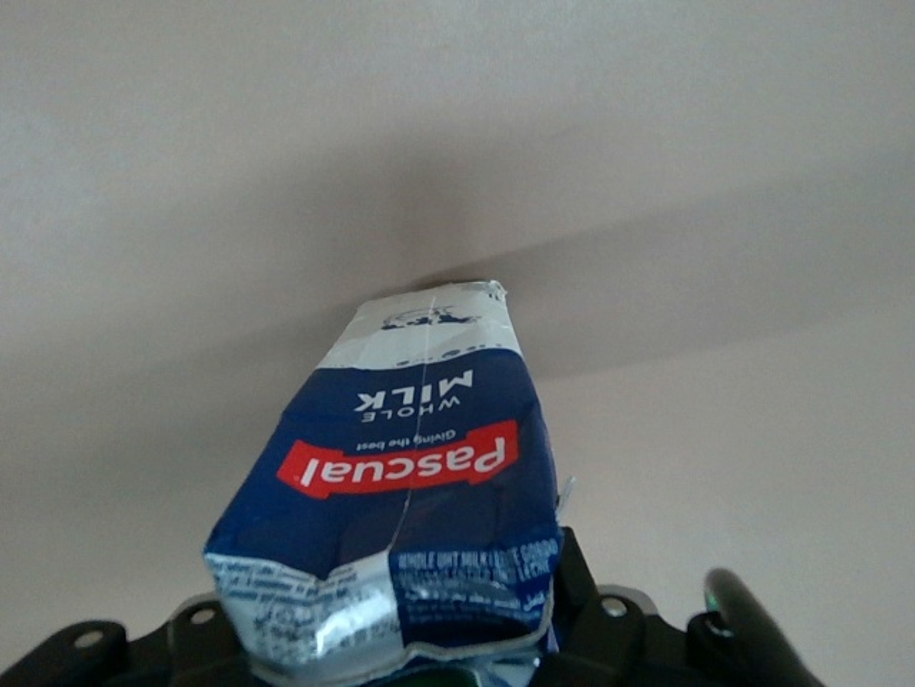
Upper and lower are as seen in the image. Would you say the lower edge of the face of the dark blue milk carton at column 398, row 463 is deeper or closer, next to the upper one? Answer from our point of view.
closer
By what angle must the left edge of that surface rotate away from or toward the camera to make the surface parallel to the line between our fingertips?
turn it toward the camera by 6 degrees
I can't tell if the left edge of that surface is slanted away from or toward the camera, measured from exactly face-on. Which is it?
away
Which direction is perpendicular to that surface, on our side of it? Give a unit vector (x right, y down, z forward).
x=-0.12, y=-0.93, z=-0.34
